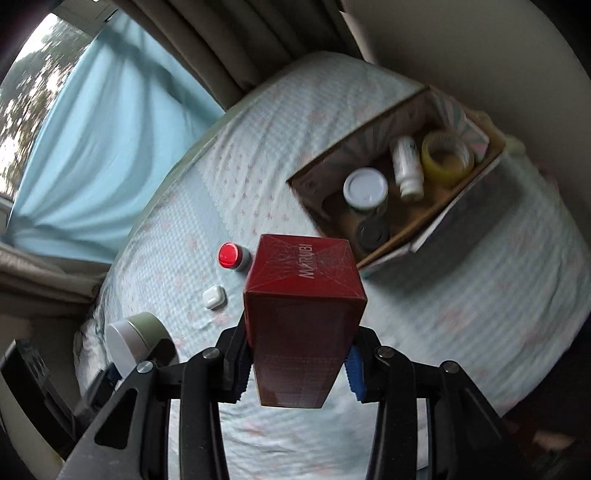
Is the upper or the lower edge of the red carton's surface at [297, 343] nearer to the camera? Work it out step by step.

Normal (right, down, forward): (-0.02, 0.43, -0.90)
Result: Upper.

